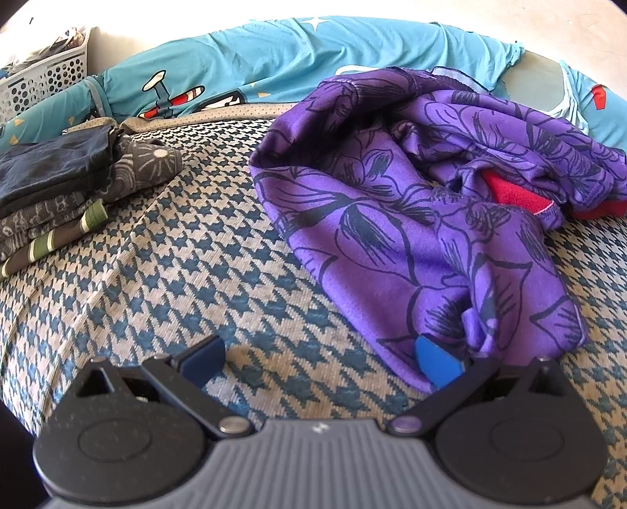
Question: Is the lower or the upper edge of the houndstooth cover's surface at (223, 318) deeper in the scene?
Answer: the upper edge

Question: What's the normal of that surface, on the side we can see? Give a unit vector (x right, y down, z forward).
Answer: (-0.03, -0.74, -0.67)

